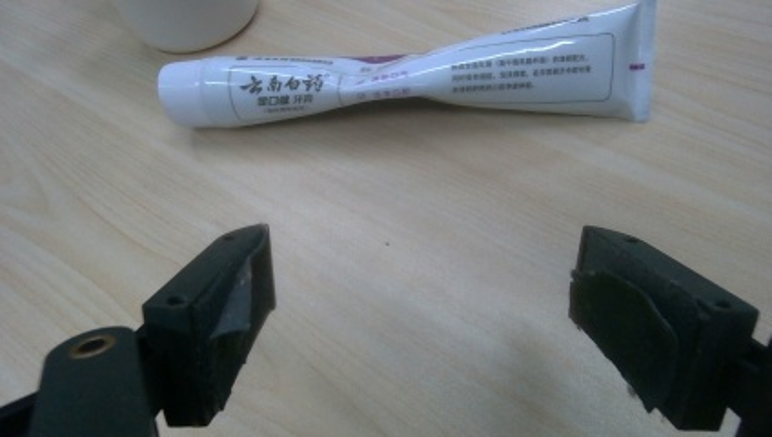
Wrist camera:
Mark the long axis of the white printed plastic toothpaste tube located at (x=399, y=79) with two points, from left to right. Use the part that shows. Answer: (x=159, y=97) and (x=655, y=62)
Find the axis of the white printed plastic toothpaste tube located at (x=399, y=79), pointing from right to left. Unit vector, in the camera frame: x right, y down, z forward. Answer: [-1.00, 0.05, 0.05]
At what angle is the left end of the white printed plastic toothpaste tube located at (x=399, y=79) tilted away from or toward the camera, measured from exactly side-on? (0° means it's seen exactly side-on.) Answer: 0°.
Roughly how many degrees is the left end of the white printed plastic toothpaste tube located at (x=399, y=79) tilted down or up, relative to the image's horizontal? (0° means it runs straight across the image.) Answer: Down by 4°.
